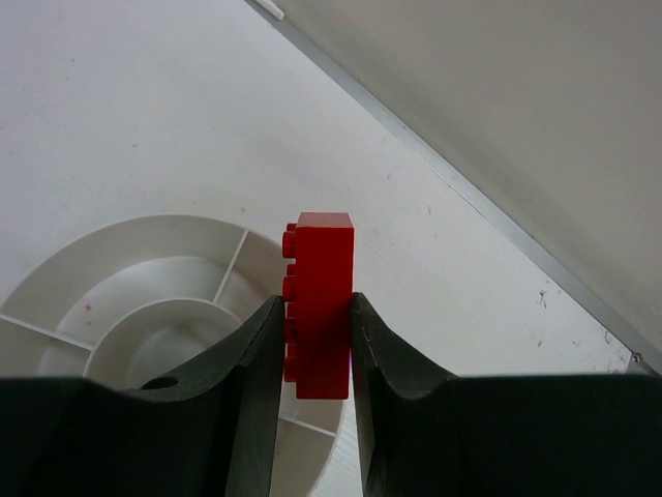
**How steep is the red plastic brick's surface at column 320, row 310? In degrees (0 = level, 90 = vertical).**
34°

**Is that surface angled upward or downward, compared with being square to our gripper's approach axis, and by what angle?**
up by 37°

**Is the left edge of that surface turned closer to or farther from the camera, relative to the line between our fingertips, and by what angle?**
closer by 2°

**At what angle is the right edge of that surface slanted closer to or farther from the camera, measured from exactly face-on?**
0°

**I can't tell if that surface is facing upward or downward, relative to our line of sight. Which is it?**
down

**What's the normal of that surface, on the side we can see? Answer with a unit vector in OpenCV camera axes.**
(0.03, 0.21, -0.98)

